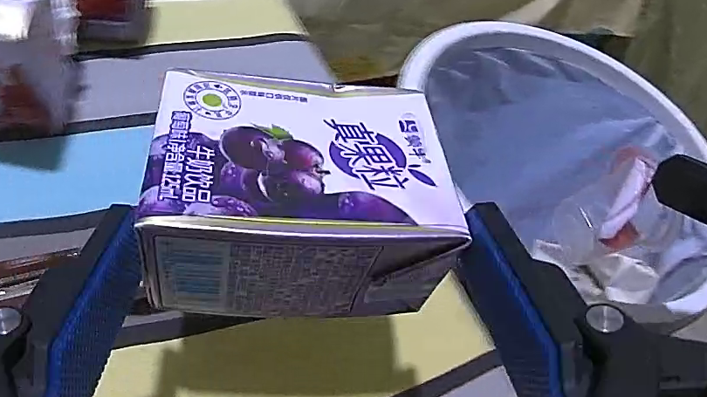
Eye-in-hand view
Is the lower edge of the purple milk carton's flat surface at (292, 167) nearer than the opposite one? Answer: Yes
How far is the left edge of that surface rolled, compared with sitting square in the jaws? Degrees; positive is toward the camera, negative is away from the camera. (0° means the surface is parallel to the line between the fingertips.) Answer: 7
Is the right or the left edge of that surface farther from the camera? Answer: Right
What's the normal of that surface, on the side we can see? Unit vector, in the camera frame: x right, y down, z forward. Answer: [0.20, -0.60, -0.77]
